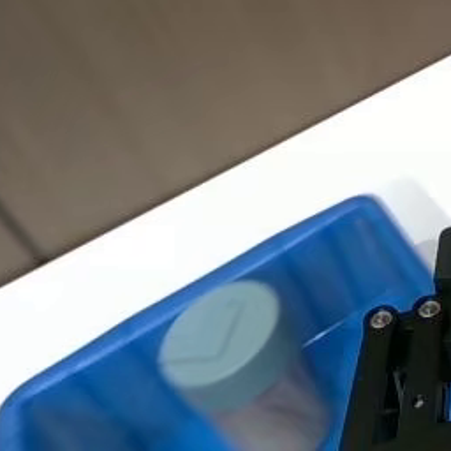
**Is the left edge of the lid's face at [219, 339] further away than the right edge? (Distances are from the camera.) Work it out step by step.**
Normal (right, down, forward): [-0.36, -0.67, -0.65]
Result: yes

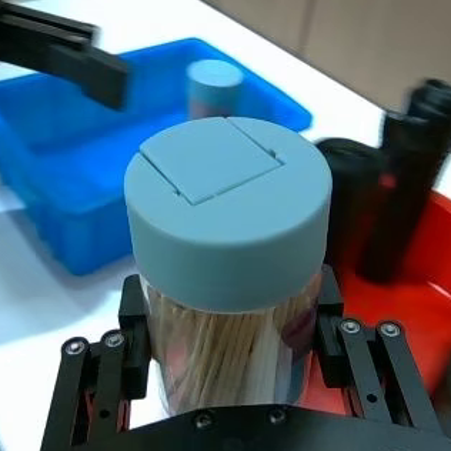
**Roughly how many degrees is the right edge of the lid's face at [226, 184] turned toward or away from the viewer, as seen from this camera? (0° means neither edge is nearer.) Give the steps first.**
Normal (right, down, forward): [0.02, -0.72, -0.70]
Result: away by 2 degrees

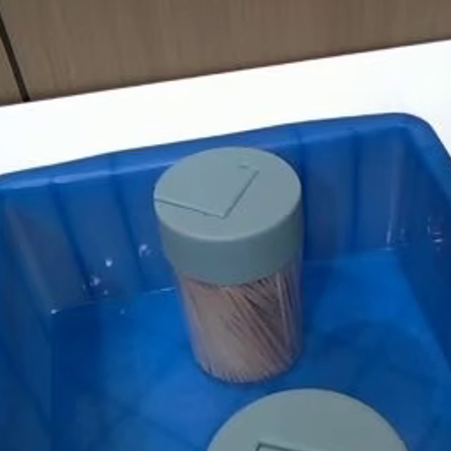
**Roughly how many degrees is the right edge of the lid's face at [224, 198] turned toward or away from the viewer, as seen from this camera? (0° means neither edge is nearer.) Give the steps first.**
Normal (right, down, forward): [-0.06, -0.72, -0.69]
Result: toward by 5 degrees

